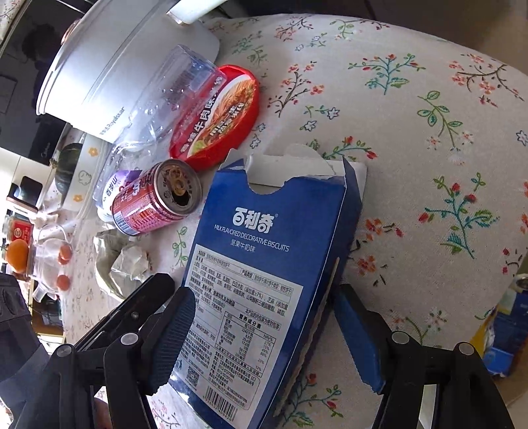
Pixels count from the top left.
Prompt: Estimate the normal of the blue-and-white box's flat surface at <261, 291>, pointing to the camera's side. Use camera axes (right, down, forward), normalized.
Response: x=-0.53, y=-0.26, z=-0.81

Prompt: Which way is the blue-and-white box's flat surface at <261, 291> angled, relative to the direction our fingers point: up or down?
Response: Up.

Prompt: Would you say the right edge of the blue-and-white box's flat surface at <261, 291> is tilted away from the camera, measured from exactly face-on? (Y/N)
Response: N

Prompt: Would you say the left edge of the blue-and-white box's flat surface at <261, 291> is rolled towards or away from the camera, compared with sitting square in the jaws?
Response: Away from the camera.

